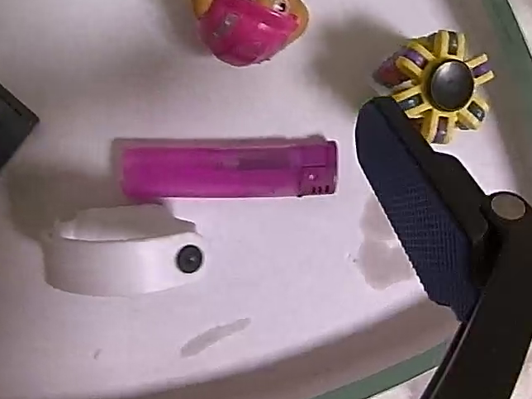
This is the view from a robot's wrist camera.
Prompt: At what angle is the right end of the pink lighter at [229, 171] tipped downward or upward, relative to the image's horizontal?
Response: 2 degrees up

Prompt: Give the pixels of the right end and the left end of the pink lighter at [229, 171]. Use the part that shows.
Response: [337, 165] and [120, 171]

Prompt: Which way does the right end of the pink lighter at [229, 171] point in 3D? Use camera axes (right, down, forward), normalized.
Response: (1.00, -0.03, 0.01)

